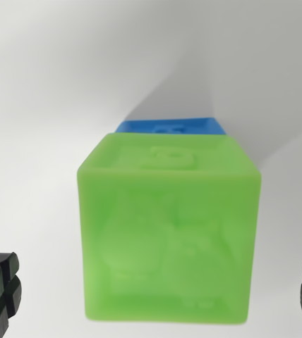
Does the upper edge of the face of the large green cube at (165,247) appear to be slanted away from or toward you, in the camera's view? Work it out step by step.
Normal (right, down, forward): x=-0.05, y=0.26, z=-0.96
Result: Toward
